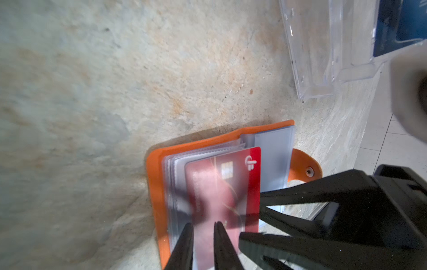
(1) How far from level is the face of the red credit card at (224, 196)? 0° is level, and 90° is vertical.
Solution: 17 deg
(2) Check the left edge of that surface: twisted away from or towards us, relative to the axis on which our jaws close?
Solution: towards us
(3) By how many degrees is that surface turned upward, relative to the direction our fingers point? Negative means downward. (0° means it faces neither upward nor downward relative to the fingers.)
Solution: 12
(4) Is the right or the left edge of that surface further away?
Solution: the right edge
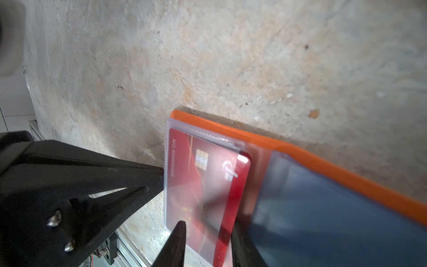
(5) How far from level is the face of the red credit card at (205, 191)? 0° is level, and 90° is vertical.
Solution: 1 deg
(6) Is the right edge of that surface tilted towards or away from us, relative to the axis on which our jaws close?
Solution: towards us
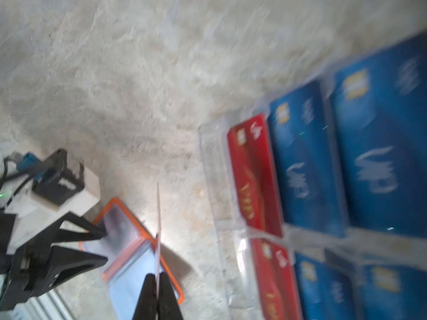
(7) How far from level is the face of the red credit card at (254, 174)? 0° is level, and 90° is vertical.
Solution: 53 deg
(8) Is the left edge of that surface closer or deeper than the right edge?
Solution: deeper
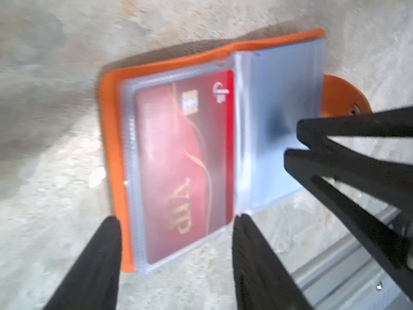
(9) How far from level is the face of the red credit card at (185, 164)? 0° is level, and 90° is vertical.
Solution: 3 deg
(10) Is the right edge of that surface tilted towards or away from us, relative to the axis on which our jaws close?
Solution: away from us
